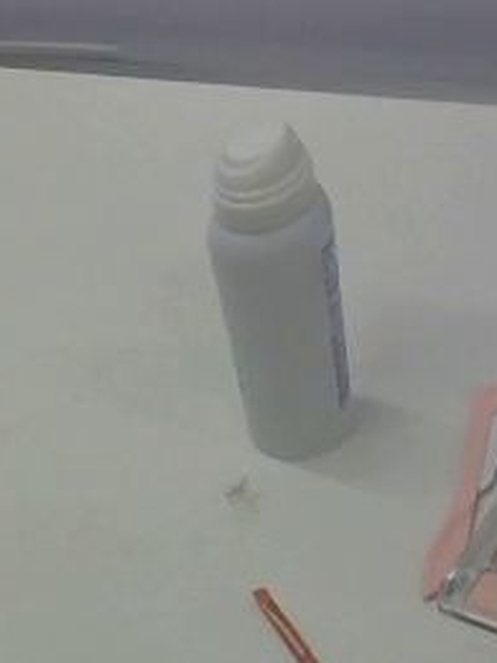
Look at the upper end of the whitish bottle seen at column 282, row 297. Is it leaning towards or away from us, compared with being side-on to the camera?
Towards
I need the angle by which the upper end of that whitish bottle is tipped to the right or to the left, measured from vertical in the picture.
Left by 8°
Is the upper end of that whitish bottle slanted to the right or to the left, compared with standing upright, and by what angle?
0°
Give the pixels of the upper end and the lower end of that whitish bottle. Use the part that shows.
column 257, row 127 and column 305, row 458
